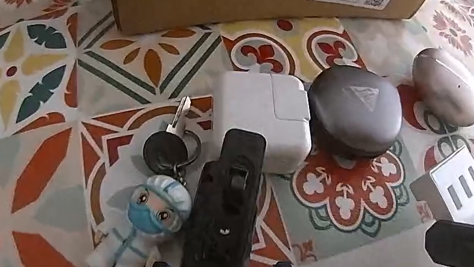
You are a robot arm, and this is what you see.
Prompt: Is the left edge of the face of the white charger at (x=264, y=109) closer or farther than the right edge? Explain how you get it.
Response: Normal (right, down, forward): x=0.13, y=-0.47, z=-0.87
Result: Closer.

